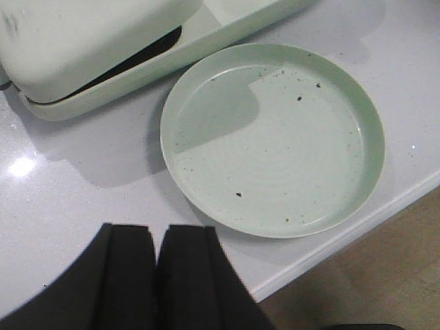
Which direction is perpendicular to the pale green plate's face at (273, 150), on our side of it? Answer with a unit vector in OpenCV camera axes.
(0.08, -0.40, -0.91)
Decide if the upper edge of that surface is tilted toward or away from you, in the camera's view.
Away
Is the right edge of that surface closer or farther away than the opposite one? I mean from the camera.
Farther away
